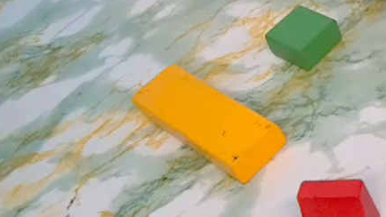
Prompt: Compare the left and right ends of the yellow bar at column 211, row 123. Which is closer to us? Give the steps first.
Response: Ends: left column 146, row 78; right column 271, row 163
Axis, right to left (right, down, forward): (-0.54, -0.38, 0.76)
Result: Right.

